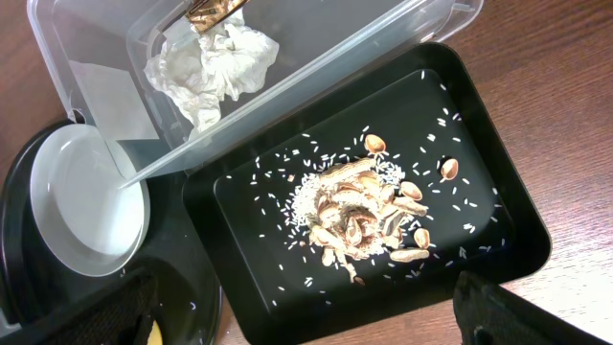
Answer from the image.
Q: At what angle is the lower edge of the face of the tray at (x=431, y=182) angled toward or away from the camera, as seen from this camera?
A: away by 6°
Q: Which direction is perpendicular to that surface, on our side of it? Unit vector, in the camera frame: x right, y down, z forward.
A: (-0.30, 0.08, -0.95)
